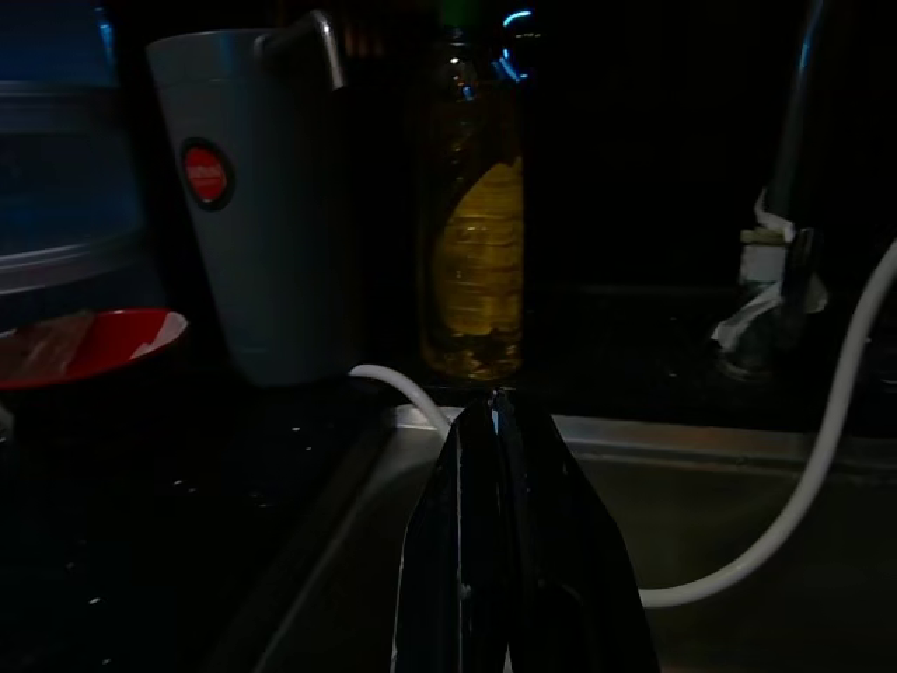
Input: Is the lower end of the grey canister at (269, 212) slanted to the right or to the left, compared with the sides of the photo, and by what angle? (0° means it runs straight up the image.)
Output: 13 deg right
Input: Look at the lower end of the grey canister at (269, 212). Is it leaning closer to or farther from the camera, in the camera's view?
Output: Farther
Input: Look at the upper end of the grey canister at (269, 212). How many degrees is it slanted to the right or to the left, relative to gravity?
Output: 7 deg left
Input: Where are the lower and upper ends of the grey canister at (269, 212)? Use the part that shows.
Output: (307, 380) and (226, 17)
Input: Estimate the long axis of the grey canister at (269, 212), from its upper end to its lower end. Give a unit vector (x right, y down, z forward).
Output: [0.11, 0.91, 0.39]
